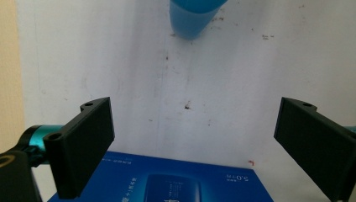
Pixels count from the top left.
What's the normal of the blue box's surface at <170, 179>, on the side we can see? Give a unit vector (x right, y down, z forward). (0.12, -0.97, -0.19)
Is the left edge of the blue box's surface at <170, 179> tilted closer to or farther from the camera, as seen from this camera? closer
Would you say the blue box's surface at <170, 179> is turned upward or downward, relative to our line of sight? up
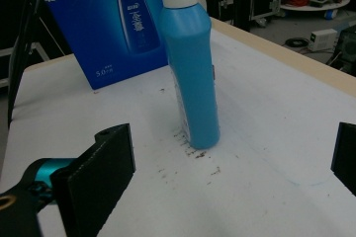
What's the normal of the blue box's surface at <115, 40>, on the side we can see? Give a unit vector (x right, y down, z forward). (0.41, 0.55, -0.72)
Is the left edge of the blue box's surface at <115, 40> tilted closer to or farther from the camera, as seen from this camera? closer
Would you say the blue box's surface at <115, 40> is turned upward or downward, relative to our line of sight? down
